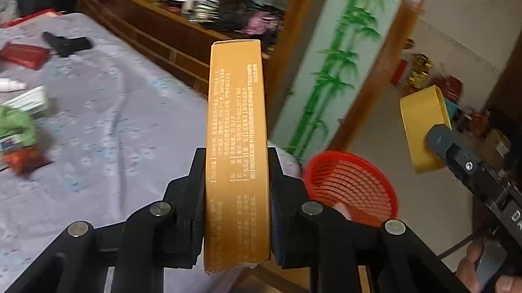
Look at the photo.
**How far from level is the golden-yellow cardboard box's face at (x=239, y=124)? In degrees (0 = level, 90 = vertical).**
30 degrees

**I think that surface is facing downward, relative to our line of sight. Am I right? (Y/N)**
N

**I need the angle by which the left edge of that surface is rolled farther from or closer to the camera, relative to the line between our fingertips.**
farther from the camera by 2 degrees

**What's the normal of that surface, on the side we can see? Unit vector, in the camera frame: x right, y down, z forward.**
[0.05, -0.36, -0.93]

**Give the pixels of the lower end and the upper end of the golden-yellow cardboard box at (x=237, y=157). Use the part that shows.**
(x=239, y=272) and (x=235, y=40)

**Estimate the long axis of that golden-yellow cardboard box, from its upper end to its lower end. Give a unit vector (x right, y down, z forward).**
[0.06, 0.94, -0.34]

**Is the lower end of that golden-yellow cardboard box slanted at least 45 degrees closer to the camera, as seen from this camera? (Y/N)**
N

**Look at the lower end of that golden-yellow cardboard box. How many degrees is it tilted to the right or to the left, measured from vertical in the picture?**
to the right by 1 degree

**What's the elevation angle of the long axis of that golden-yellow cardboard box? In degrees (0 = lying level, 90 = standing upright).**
25 degrees

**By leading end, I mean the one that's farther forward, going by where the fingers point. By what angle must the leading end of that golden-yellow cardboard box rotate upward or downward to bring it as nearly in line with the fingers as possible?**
turn it downward by 42 degrees

